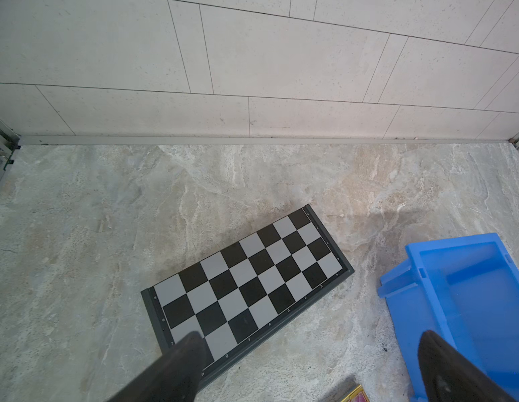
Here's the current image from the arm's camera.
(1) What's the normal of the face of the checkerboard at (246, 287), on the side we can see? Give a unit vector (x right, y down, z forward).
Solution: (0.00, -0.52, -0.85)
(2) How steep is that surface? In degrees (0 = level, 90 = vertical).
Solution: 1 degree
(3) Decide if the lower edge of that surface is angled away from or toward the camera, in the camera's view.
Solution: Toward the camera
